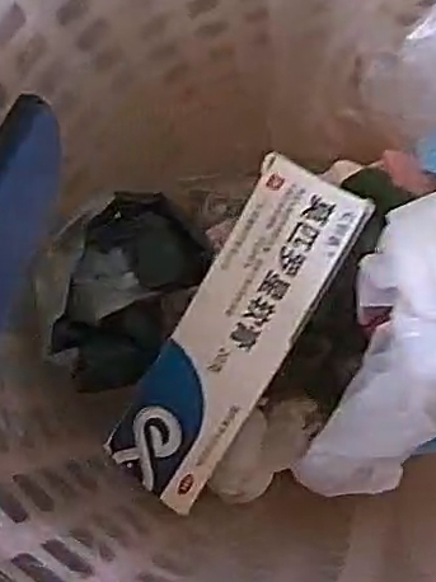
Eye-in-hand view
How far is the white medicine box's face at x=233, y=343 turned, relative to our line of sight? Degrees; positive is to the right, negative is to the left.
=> -24
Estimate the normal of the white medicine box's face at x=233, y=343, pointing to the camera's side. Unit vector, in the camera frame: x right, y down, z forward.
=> x=-0.43, y=-0.05, z=-0.90
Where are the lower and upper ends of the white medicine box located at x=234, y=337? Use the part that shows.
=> x=139, y=492 and x=324, y=176
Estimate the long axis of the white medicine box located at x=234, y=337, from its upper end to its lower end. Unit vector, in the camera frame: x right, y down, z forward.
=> x=-0.47, y=0.86, z=0.18
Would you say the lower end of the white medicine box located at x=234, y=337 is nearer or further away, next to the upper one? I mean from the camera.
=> Further away.
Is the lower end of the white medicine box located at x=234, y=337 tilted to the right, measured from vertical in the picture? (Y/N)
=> N
